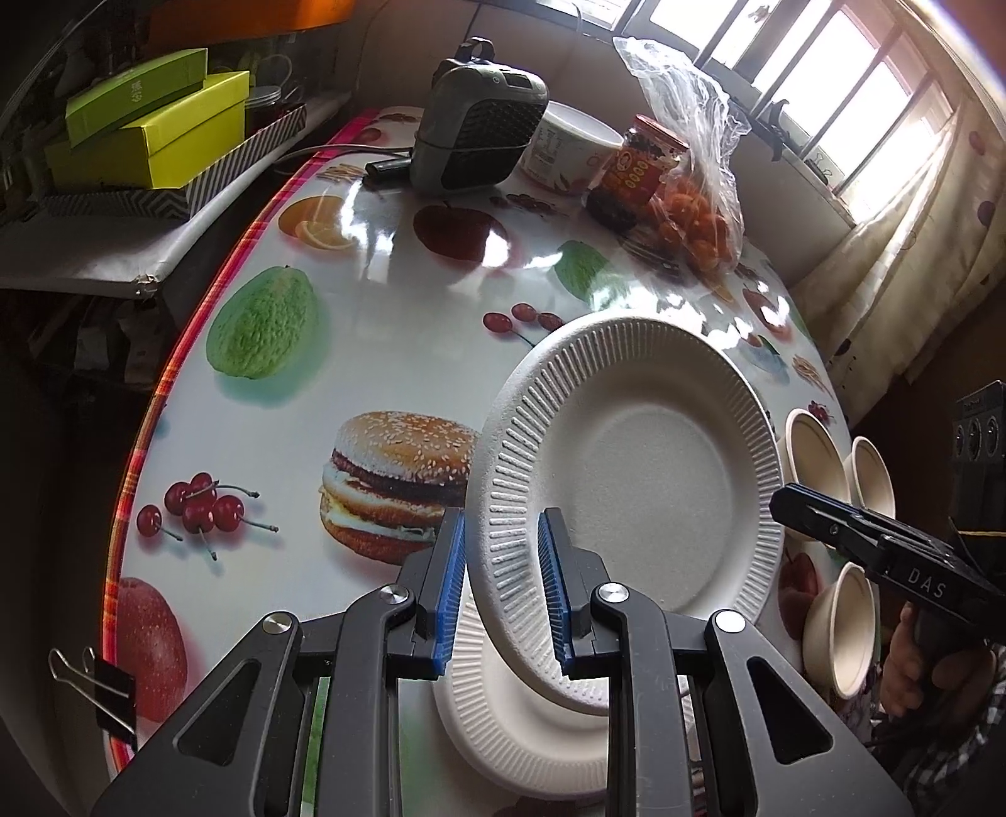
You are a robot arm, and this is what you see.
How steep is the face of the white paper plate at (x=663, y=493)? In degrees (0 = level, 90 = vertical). 13 degrees
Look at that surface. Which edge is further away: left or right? the right edge
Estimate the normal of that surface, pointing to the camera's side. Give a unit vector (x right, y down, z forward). [0.31, -0.26, -0.92]
